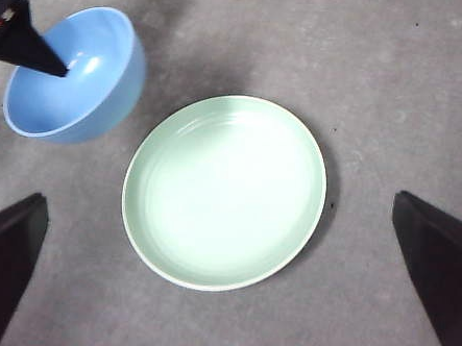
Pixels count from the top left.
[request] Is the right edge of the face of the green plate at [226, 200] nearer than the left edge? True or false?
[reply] true
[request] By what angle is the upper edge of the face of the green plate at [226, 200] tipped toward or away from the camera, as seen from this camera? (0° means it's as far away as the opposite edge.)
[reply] away by 22 degrees
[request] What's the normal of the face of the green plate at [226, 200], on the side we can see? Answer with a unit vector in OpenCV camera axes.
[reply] [-0.17, -0.42, -0.89]
